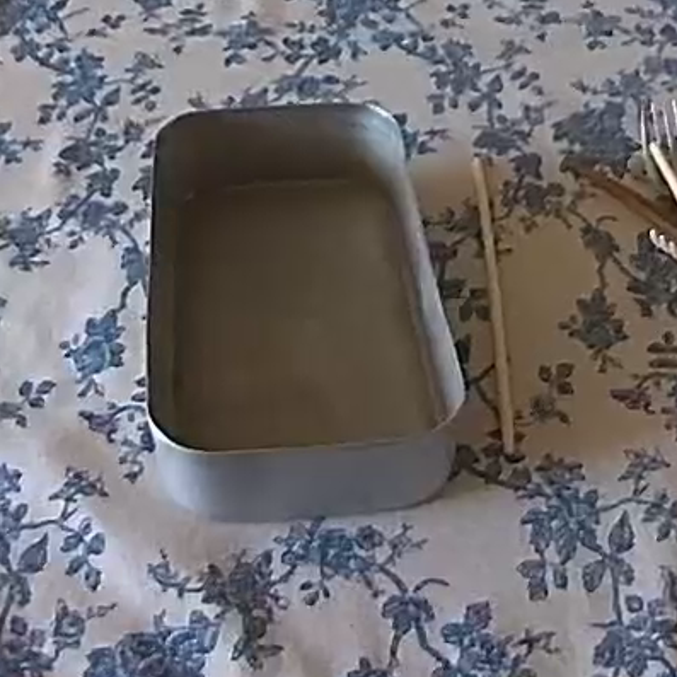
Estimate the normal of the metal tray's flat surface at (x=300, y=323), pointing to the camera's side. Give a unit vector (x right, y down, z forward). x=0.00, y=-0.62, z=-0.79
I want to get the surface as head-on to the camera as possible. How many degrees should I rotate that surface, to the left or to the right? turn it right by 2°
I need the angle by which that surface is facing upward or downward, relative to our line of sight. up by 39°
